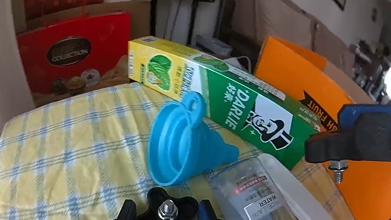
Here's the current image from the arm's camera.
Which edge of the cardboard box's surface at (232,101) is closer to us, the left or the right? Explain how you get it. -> Normal (right, down, forward): [-0.51, 0.42, -0.75]
Result: Right.
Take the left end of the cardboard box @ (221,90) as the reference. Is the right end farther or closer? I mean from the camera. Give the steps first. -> Ends: right (308,148); left (126,48)
Axis, left to right (right, down, forward): [0.82, 0.48, -0.30]
Result: Closer.
